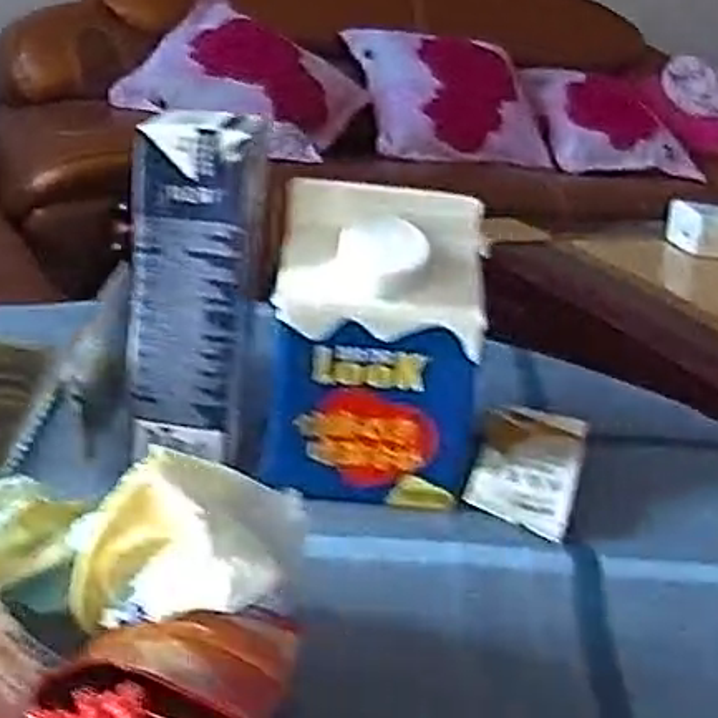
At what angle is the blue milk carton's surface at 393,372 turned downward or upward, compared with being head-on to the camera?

down by 21°

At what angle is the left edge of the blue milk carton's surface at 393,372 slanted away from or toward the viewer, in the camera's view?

toward by 5°

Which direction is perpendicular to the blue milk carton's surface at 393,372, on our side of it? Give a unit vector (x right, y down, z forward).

[0.04, 0.34, -0.94]

